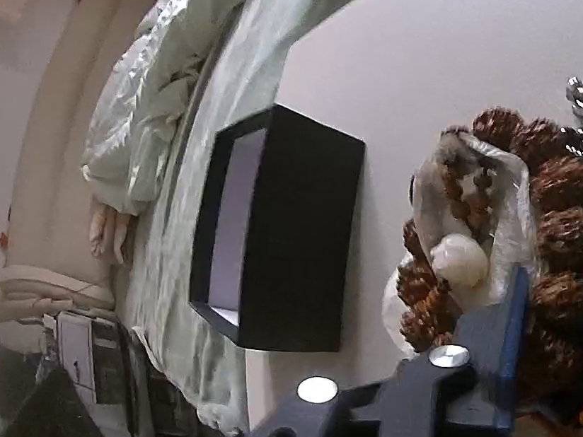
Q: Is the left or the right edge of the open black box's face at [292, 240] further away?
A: Right.
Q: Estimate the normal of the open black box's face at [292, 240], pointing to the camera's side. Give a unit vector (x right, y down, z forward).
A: x=0.45, y=0.02, z=-0.89
